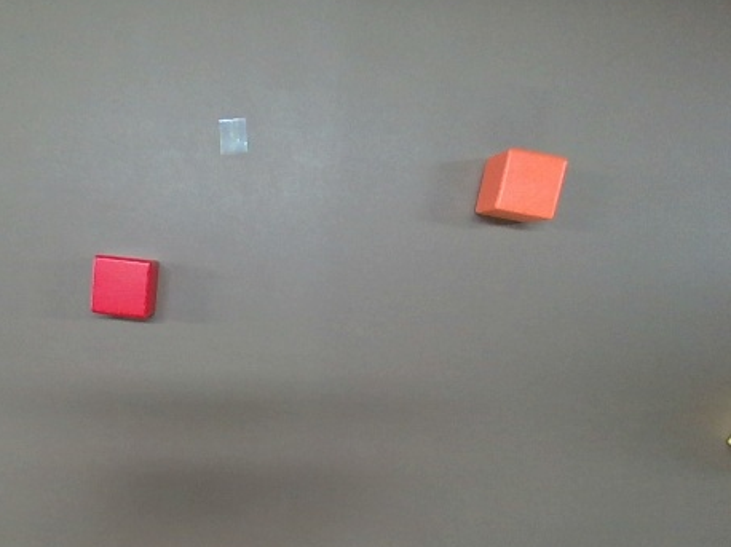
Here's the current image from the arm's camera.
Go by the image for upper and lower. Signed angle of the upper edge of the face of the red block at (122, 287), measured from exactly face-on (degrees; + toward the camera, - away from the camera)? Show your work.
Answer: Normal (right, down, forward): [0.17, 0.07, -0.98]
Result: 5
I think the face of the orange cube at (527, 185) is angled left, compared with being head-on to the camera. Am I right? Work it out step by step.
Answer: Normal (right, down, forward): [0.19, 0.06, -0.98]
Result: no
